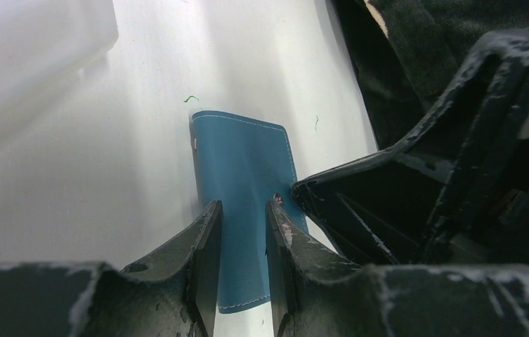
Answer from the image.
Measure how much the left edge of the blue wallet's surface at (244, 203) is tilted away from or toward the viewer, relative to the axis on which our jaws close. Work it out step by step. Normal (right, down, forward): [0.67, -0.20, -0.71]
Line between the fingertips: [1.00, -0.01, 0.06]
Result: Toward the viewer by 39 degrees.
